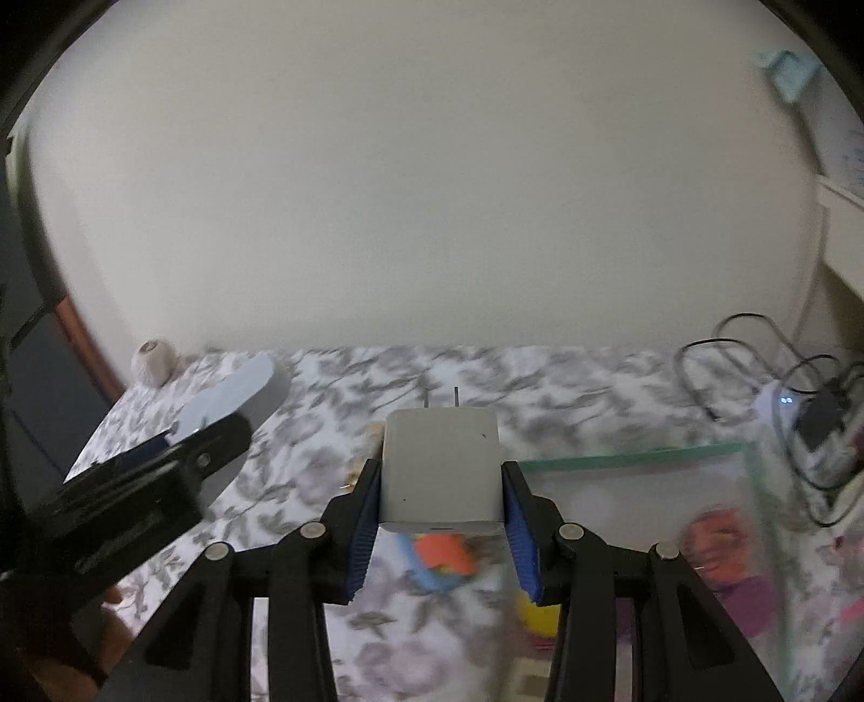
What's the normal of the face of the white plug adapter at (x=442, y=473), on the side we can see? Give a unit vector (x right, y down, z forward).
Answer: x=-0.07, y=-0.59, z=-0.81
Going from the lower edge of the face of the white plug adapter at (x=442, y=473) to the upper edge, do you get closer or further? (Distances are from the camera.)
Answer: further
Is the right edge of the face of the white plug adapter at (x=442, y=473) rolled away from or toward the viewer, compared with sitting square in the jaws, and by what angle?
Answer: toward the viewer by 3°
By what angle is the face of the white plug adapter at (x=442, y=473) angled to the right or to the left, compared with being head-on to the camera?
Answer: to the left by 2°
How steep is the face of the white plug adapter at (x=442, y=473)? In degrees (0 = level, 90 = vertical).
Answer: 18°
